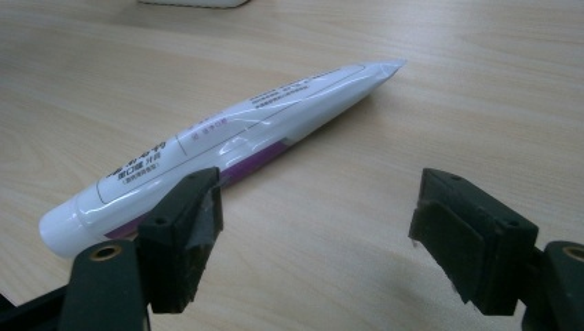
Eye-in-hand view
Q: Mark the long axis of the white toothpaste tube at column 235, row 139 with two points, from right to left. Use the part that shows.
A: column 402, row 57 and column 40, row 235
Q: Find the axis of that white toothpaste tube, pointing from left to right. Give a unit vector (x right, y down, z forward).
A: (0.88, -0.45, 0.11)
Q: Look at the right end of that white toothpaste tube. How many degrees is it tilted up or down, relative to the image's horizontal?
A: 26 deg up
